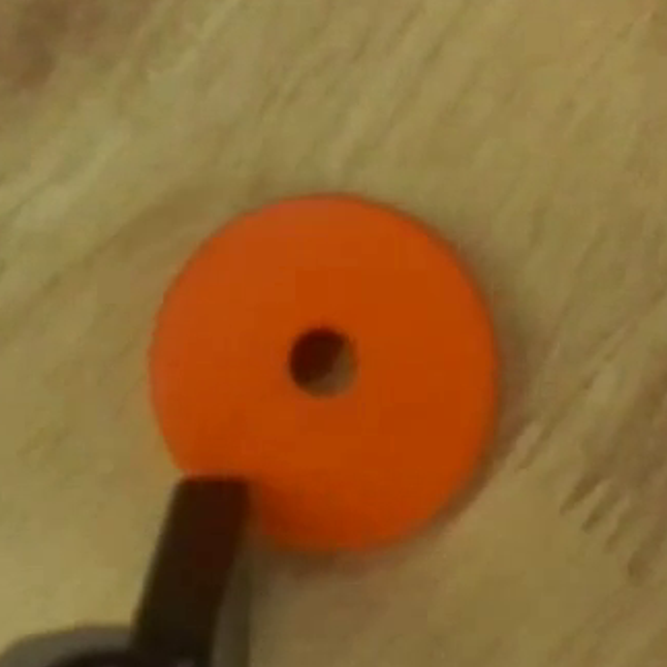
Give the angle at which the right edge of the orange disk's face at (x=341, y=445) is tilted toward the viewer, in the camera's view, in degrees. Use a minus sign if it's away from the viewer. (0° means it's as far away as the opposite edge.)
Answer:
0
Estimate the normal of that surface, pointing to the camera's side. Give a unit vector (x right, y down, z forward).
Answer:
[-0.01, -0.06, -1.00]
